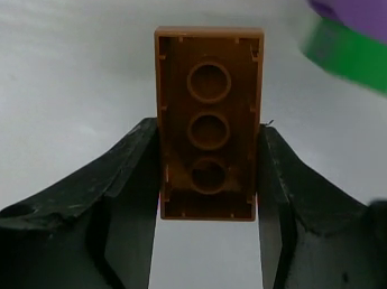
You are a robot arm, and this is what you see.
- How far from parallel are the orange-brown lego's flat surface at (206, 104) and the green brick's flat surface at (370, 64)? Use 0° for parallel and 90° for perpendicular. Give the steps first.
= Normal (right, down, forward): [-0.04, 0.41, -0.91]
Other normal: [0.10, 0.44, -0.89]
Result: 8 degrees.
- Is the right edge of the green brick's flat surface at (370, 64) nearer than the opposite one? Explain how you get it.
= Normal (right, down, forward): [0.10, 0.44, -0.89]
Result: No.
